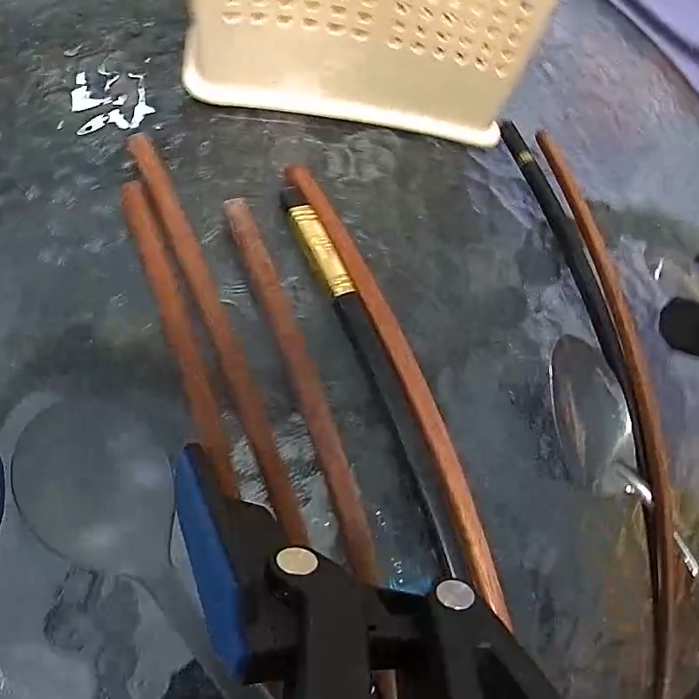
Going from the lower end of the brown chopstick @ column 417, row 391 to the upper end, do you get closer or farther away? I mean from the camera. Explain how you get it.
Ends: upper column 295, row 164; lower column 500, row 632
Axis, lower to upper (right, down, forward): x=-0.42, y=-0.86, z=0.29
Result: Farther away.
